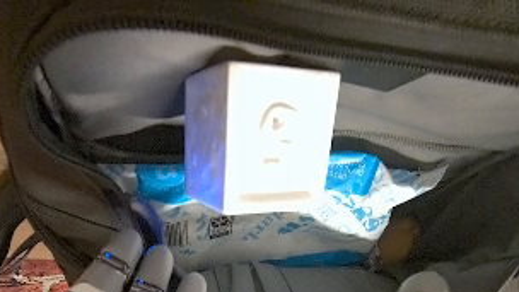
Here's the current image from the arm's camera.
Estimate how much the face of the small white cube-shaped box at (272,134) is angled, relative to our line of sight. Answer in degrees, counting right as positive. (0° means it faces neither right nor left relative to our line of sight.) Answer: 31
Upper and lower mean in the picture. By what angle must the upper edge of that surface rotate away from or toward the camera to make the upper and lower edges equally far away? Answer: turn it away from the camera by 1°
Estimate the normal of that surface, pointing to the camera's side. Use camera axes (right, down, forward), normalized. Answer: x=0.49, y=0.04, z=-0.87
